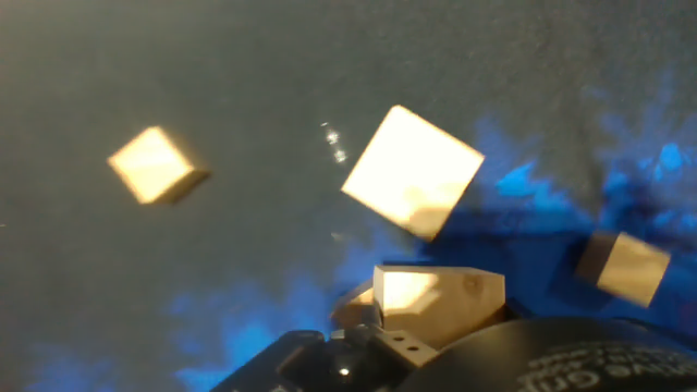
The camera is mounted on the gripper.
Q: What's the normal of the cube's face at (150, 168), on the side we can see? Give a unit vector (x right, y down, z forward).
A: [-0.05, 0.07, -1.00]
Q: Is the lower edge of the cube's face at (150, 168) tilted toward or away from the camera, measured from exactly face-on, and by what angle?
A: 1° away from the camera.
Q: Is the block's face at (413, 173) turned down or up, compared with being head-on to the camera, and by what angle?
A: 1° down.
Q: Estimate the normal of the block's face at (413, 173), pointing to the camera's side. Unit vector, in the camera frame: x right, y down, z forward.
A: [-0.03, 0.05, -1.00]
